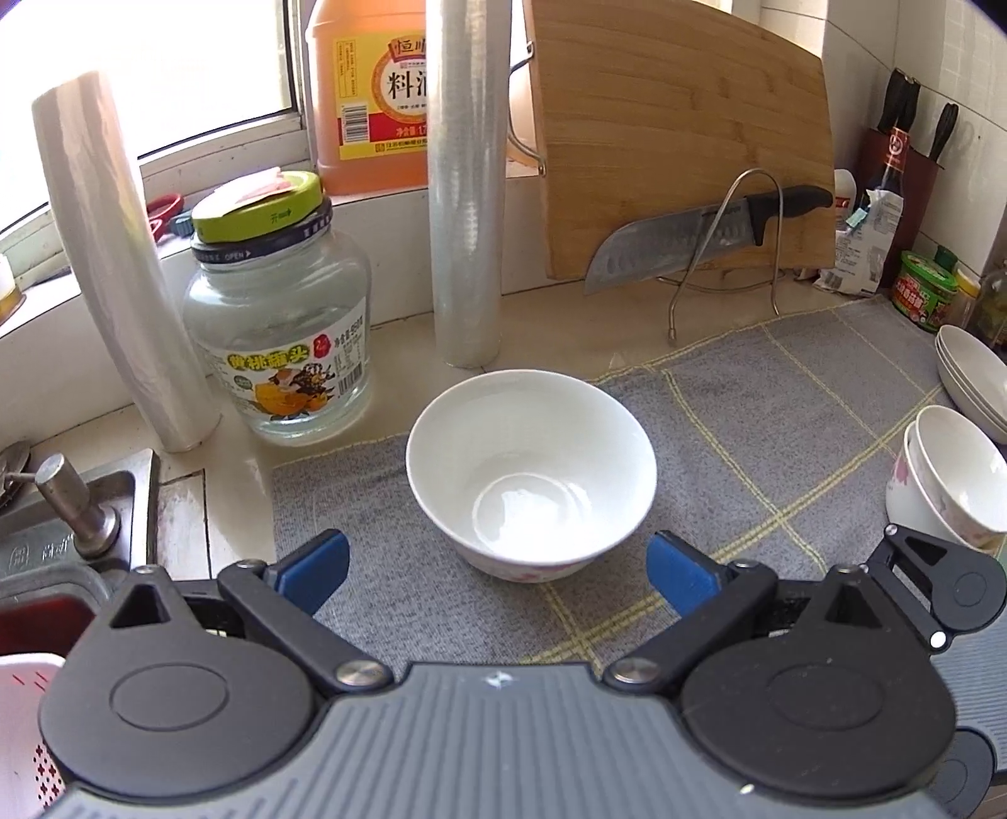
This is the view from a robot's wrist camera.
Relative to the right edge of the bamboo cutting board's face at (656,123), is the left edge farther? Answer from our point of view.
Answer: nope
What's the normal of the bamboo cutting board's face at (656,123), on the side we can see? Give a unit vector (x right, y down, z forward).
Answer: [0.33, 0.35, -0.88]
